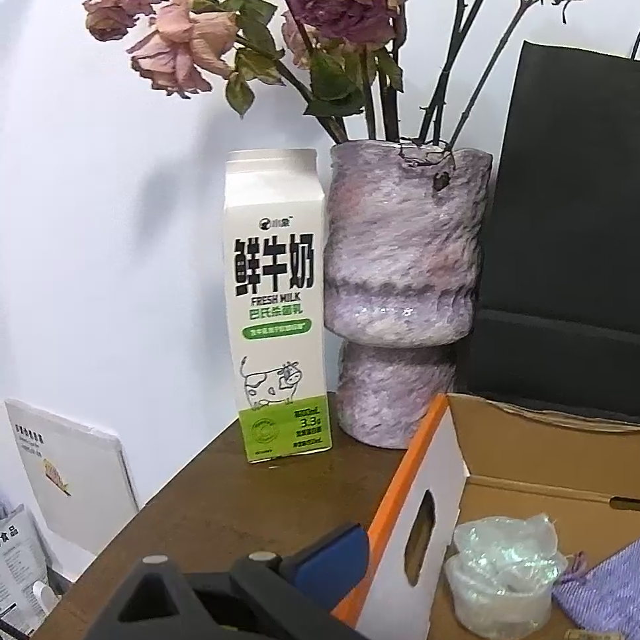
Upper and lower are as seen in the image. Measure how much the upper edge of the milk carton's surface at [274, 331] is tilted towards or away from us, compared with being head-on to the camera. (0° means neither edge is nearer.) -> Towards by 17 deg.
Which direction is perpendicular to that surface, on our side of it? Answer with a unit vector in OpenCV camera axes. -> (0.20, 0.27, -0.94)
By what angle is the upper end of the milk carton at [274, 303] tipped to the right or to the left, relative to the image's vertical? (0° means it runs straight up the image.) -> Left by 1 deg.
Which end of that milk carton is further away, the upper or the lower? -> Lower.
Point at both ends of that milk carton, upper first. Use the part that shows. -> [280, 149] and [284, 457]
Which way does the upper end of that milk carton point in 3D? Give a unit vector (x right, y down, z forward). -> (-0.01, -0.97, -0.25)
